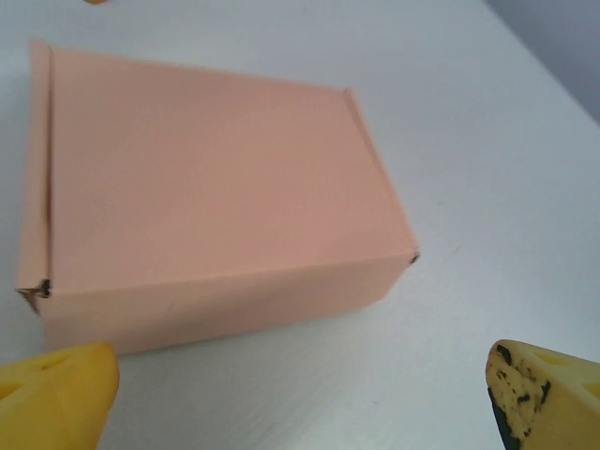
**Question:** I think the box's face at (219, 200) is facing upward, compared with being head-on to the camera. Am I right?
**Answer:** yes

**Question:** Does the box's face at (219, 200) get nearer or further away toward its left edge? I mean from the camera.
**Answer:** nearer

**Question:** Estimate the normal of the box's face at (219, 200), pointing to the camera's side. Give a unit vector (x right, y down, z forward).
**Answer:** x=0.40, y=-0.48, z=-0.78

